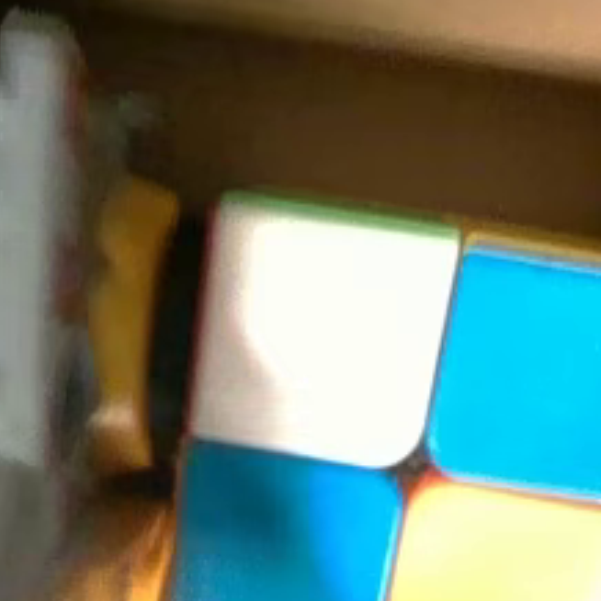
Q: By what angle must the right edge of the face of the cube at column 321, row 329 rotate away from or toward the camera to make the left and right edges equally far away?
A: turn it 1° away from the camera
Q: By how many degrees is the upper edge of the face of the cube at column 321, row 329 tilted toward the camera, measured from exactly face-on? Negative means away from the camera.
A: 7
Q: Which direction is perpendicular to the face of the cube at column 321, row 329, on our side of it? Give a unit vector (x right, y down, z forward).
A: x=-0.03, y=0.08, z=-1.00
